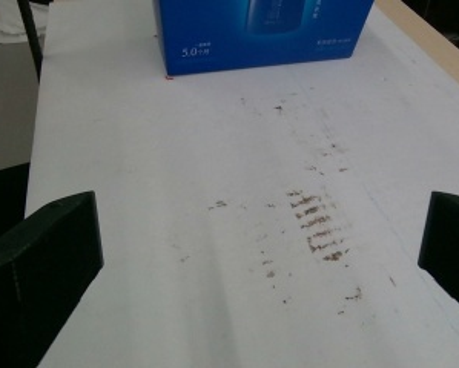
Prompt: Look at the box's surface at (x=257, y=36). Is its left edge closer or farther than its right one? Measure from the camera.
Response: Closer.

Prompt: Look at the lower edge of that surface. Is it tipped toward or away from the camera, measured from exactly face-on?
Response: Away.

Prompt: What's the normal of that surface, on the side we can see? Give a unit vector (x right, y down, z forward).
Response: [0.24, 0.78, -0.58]

